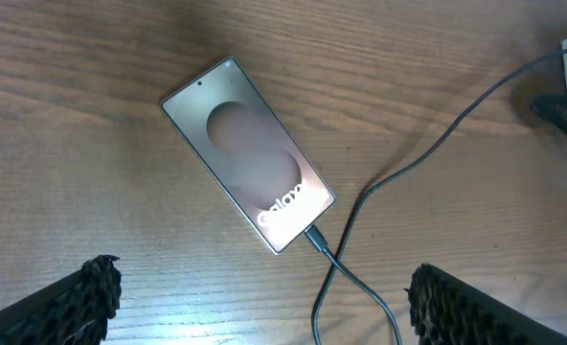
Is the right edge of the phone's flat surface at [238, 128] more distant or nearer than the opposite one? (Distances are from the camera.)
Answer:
more distant
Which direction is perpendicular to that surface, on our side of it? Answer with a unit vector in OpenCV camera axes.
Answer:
(0.39, 0.01, -0.92)
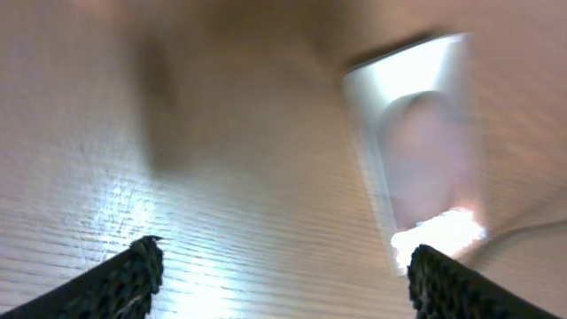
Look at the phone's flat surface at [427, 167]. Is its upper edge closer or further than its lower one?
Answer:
closer
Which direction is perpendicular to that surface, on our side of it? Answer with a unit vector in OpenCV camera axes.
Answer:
(0.28, 0.20, -0.94)
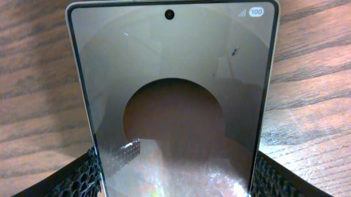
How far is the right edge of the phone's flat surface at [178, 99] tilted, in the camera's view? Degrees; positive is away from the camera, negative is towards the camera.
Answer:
0
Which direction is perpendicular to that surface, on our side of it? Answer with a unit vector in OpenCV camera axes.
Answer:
(-0.02, 0.33, -0.94)
